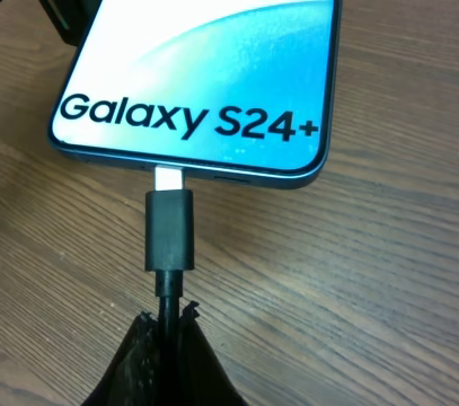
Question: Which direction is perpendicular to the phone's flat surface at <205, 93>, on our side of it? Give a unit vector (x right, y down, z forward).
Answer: x=-0.03, y=-0.34, z=-0.94

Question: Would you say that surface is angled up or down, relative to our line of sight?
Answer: Up.

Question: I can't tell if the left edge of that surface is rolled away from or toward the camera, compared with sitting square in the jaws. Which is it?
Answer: Away.

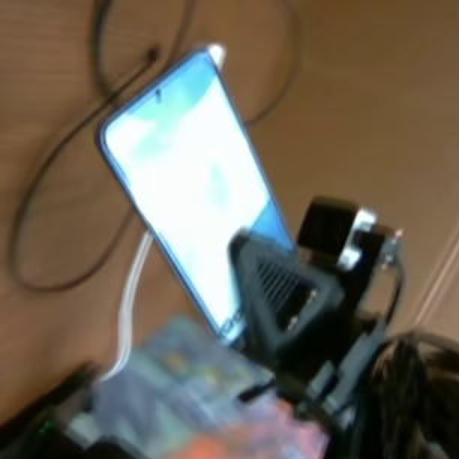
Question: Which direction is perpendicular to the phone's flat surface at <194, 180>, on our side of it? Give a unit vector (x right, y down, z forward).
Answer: x=0.66, y=0.24, z=-0.71

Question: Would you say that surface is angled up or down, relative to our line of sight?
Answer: Down.

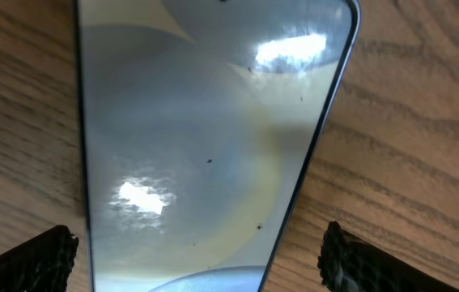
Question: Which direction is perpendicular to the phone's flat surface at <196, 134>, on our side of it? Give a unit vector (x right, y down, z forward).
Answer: x=0.14, y=0.42, z=-0.90

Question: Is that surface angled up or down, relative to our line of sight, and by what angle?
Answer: 22° down.

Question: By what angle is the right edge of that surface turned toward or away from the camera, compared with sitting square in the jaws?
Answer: 2° away.

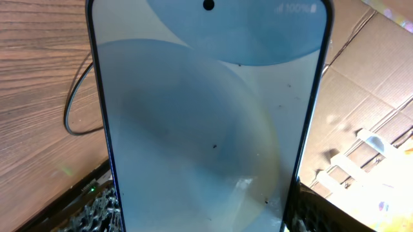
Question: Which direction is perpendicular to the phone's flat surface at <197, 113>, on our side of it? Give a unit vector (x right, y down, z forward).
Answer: x=-0.03, y=0.34, z=-0.94

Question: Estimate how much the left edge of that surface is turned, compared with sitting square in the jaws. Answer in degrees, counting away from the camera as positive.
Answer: 2

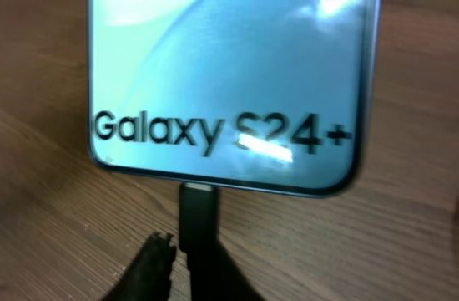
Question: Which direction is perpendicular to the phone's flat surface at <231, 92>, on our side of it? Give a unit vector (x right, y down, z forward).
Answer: x=-0.28, y=0.11, z=-0.95

